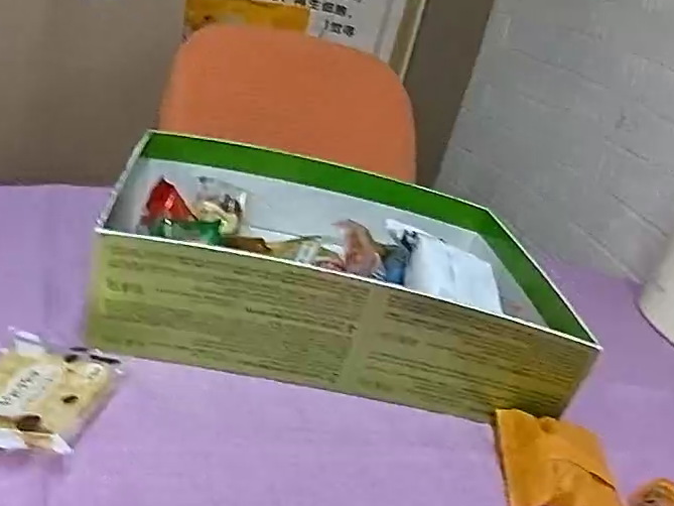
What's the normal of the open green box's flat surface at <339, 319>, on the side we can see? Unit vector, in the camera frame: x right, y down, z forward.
[0.13, 0.42, -0.90]
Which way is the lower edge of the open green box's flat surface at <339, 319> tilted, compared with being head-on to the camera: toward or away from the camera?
Away
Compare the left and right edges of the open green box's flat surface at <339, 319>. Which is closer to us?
Left
